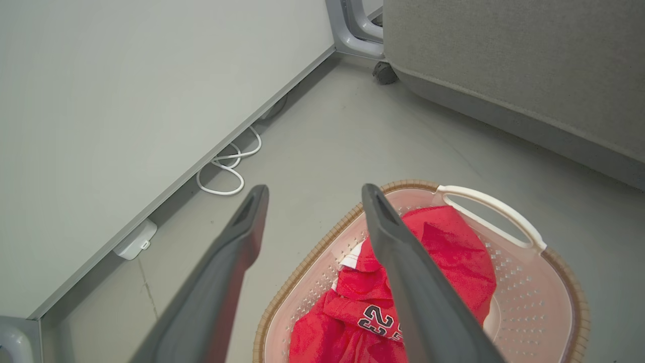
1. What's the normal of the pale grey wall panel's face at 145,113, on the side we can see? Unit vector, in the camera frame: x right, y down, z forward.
(0.70, 0.48, -0.52)
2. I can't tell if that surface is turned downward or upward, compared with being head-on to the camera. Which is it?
down
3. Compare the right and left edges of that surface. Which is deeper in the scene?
right
